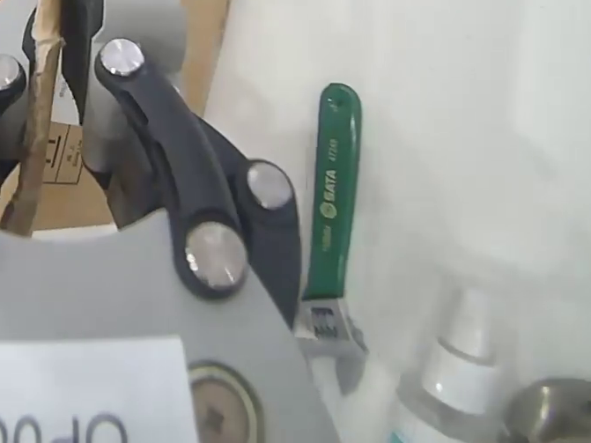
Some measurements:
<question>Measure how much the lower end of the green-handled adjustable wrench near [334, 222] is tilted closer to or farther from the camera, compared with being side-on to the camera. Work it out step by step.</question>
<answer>Ends: lower [319, 385]; upper [340, 83]
Axis, upper to lower (right, down, forward): x=-0.15, y=0.97, z=0.21
Result: farther from the camera by 12 degrees</answer>
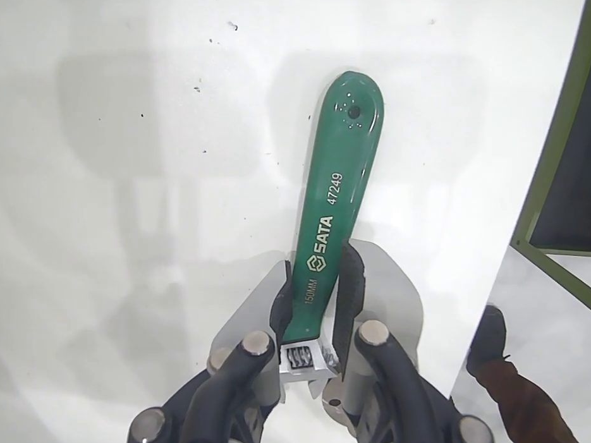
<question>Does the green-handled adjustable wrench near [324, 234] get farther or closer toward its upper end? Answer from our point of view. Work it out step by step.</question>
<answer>Ends: upper [361, 73]; lower [290, 382]
Axis, lower to upper (right, down, forward): x=0.17, y=-0.93, z=-0.31
Result: closer</answer>
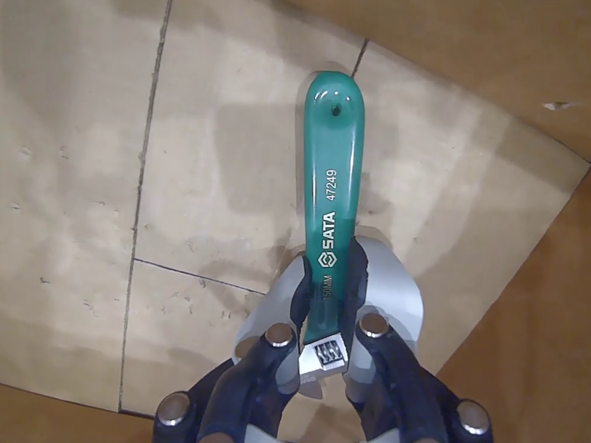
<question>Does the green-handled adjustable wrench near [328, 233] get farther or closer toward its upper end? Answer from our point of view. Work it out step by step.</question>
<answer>Ends: upper [335, 72]; lower [321, 382]
Axis, lower to upper (right, down, forward): x=0.01, y=-0.96, z=-0.27
Result: closer</answer>
